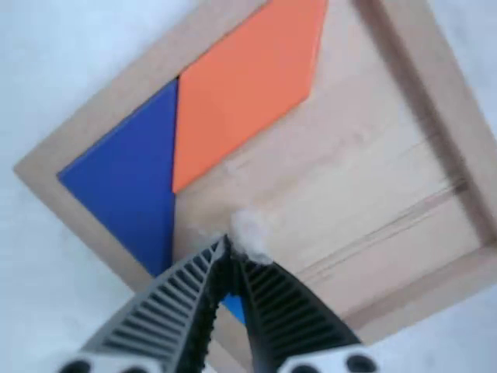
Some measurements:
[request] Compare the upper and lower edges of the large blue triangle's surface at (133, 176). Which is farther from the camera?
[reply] the lower edge
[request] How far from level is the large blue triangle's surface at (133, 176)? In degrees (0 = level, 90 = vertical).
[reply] 3 deg
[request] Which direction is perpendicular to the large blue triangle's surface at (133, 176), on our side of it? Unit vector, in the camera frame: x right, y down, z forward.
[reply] (-0.02, 0.38, -0.92)
